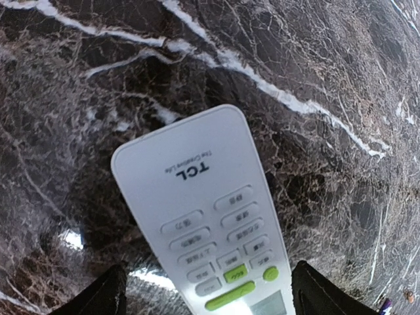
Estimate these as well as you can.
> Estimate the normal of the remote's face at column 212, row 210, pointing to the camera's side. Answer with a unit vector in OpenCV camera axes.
[0.28, 0.09, -0.96]
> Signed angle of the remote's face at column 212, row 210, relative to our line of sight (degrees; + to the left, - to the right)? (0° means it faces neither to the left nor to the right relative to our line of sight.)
-18
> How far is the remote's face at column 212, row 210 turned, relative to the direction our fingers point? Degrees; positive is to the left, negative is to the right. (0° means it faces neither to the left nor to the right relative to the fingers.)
-16
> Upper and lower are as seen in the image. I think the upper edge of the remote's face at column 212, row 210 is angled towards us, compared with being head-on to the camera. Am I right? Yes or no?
Yes
